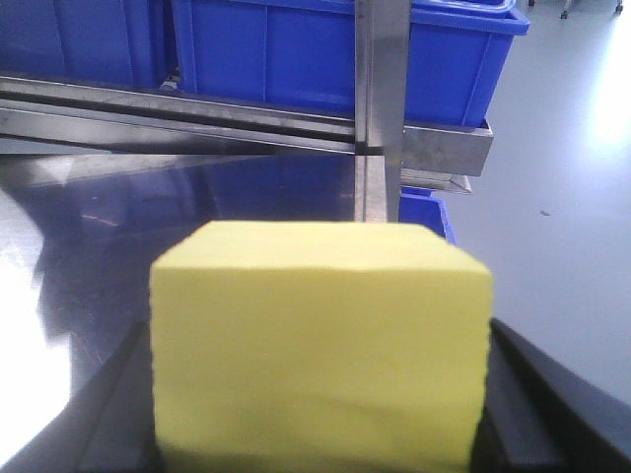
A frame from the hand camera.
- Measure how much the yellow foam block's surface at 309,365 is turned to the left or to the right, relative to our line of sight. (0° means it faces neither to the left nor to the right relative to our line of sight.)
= To the left by 1 degree
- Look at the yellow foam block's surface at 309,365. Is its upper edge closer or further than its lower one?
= Closer
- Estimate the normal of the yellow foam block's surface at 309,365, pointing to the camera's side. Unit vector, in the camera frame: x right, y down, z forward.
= x=-0.01, y=0.35, z=-0.94
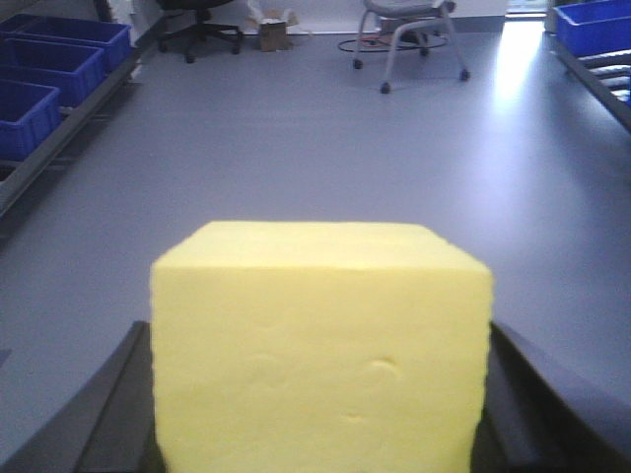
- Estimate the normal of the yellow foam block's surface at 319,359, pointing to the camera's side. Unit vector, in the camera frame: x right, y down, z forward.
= x=0.02, y=0.22, z=-0.97
